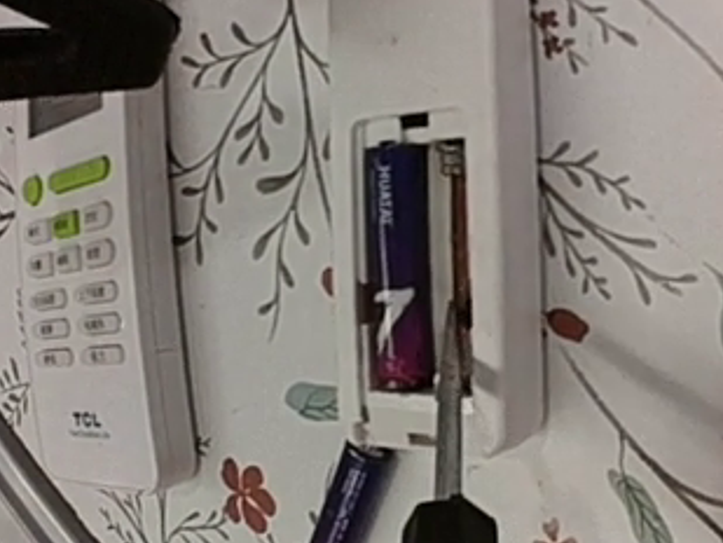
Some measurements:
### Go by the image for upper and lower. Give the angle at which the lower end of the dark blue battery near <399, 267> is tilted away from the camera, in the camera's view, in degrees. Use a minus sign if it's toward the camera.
3

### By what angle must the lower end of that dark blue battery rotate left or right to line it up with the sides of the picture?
Turn it 4 deg left

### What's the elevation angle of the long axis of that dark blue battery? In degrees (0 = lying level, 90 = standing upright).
3 deg

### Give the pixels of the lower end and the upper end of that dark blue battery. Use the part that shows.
<407, 390> and <391, 143>

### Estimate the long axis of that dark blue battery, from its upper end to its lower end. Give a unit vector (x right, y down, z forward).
[0.07, 1.00, 0.05]

